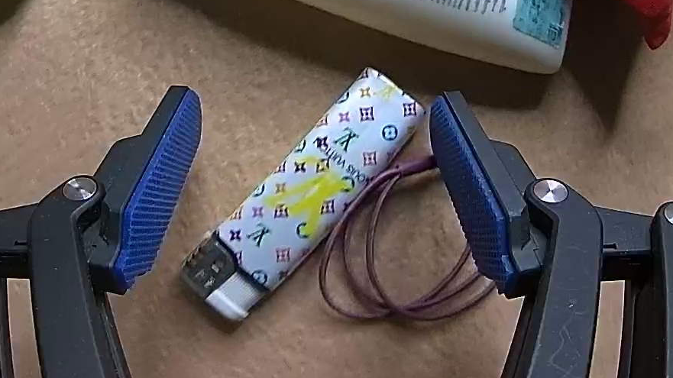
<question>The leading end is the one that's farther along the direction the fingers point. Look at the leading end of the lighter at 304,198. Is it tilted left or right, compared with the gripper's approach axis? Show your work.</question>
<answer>Ends: upper 399,86; lower 203,303
Axis, lower to upper (right, down, forward): [0.64, -0.77, 0.02]
Fingers: [-0.05, -0.67, 0.74]
Result: Right.</answer>
